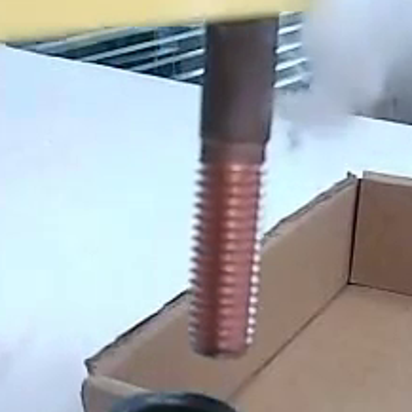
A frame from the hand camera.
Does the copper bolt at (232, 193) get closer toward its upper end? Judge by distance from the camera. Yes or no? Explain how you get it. Ends: upper (245, 16); lower (219, 356)
Axis, lower to upper (right, down, forward): x=0.06, y=-0.98, z=-0.19
Result: yes
